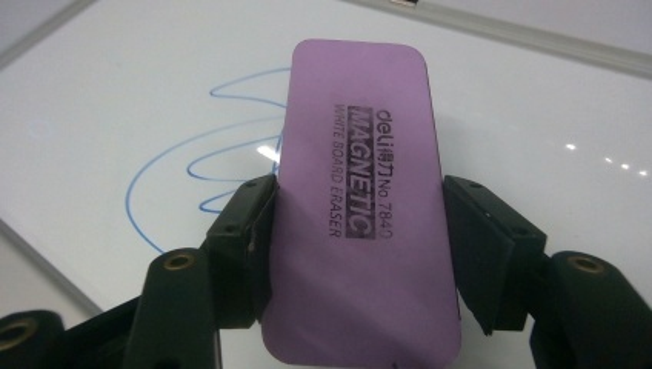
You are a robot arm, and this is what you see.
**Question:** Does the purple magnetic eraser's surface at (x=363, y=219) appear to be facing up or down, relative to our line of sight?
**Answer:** Up.

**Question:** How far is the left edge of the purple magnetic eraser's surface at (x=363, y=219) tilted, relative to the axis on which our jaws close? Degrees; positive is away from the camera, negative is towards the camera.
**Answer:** 0

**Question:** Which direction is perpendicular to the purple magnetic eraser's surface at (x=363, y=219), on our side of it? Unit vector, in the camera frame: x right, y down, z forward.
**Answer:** x=0.01, y=-0.40, z=-0.92

